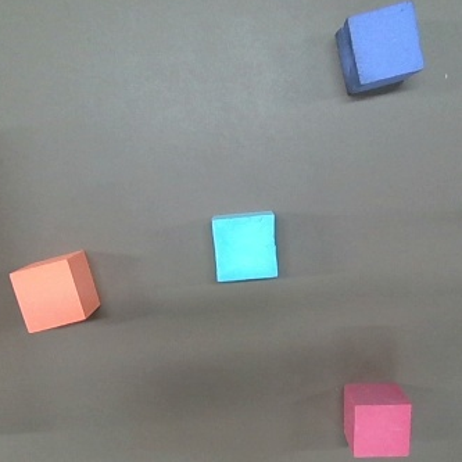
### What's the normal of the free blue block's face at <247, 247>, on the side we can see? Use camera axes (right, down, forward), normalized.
[-0.02, 0.10, -0.99]

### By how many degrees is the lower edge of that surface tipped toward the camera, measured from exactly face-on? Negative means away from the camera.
-8

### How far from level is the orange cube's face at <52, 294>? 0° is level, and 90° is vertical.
2 degrees.

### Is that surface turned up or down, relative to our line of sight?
Down.

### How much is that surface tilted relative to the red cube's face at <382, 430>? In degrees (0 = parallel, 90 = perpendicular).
4 degrees.

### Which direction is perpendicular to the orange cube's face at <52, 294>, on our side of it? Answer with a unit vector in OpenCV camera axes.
[0.02, 0.08, -1.00]

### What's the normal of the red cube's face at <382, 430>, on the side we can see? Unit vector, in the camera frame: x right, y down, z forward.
[-0.03, 0.12, -0.99]

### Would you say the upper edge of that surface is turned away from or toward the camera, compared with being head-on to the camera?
Toward.

